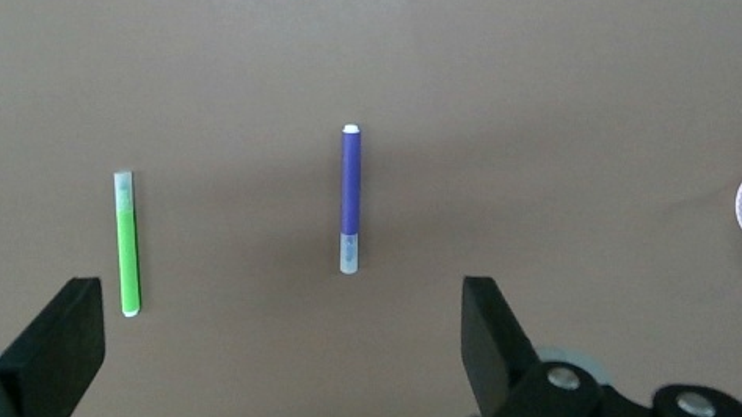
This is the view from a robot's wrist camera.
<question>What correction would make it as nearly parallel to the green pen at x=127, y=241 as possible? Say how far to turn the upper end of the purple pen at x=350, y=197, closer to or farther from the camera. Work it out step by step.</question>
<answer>Ends: upper x=352, y=124; lower x=348, y=273
Axis, lower to upper (right, down, forward): x=0.04, y=-0.95, z=-0.31
Other ends: upper x=122, y=171; lower x=132, y=316
Other axis, lower to upper: x=-0.05, y=-0.97, z=-0.25
Result: Turn it farther from the camera by 4 deg.</answer>
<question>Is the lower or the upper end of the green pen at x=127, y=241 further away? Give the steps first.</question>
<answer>Ends: upper x=122, y=171; lower x=132, y=316
Axis, lower to upper (right, down, forward): x=-0.05, y=-0.97, z=-0.25
Result: The lower end.</answer>
